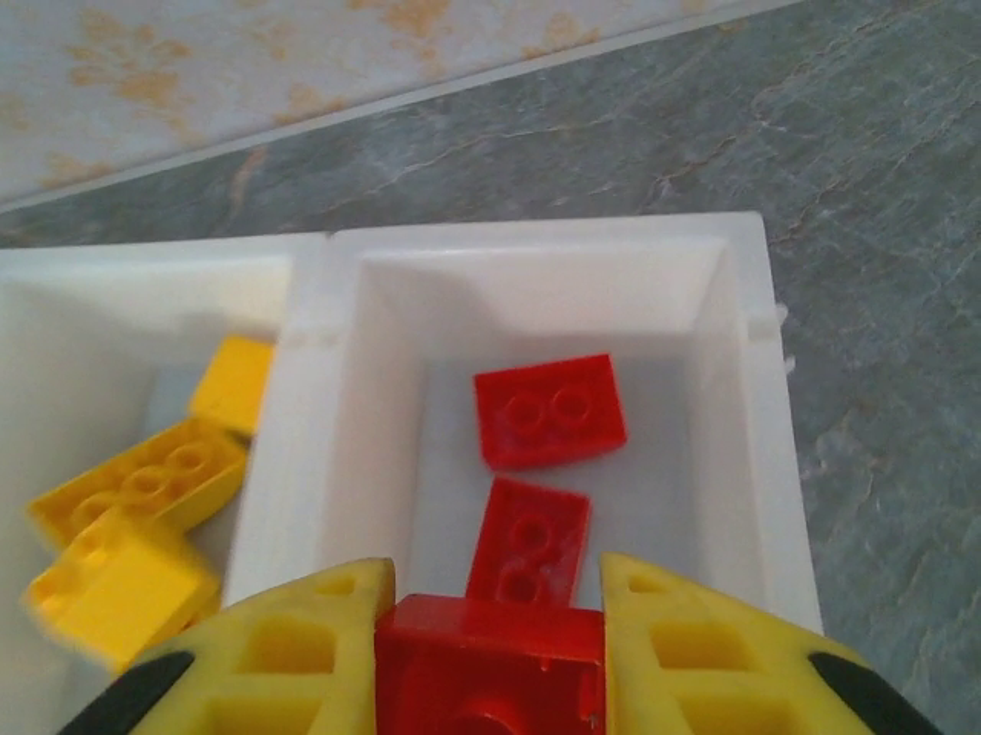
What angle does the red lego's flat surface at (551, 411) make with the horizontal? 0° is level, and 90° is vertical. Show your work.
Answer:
Normal (right, down, forward): (-0.18, -0.36, -0.91)
Up: (-0.16, -0.38, -0.91)
Result: 2 degrees.
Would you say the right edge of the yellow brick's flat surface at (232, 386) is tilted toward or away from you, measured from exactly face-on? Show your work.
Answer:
Normal (right, down, forward): (-0.18, -0.35, -0.92)
Result: Toward.
